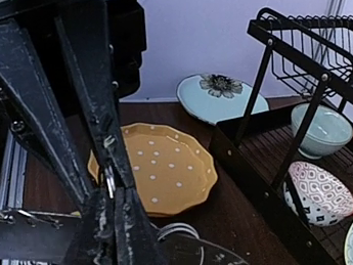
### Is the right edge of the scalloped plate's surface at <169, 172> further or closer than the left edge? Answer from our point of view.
Further.

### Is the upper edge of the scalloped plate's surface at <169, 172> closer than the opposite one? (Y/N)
N

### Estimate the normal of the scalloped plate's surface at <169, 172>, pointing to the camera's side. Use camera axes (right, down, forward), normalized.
[0.18, -0.76, -0.62]

